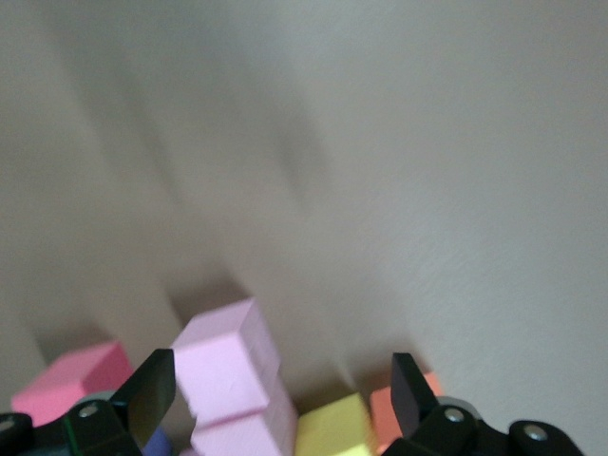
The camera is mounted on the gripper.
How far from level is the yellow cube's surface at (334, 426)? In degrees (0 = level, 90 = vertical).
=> 89°
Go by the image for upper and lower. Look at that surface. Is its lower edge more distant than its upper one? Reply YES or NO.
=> NO
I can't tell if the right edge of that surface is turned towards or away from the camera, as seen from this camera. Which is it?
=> Towards the camera
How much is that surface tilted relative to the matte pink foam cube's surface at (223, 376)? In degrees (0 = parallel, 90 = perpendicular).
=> 89°
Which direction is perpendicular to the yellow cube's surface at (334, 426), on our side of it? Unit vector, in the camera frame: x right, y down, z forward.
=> x=-0.46, y=-0.87, z=-0.17
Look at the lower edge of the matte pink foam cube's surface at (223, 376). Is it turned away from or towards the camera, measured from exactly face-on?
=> Away from the camera
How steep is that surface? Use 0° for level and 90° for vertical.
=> 1°
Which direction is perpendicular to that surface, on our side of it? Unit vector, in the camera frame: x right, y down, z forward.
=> x=-0.06, y=0.23, z=-0.97
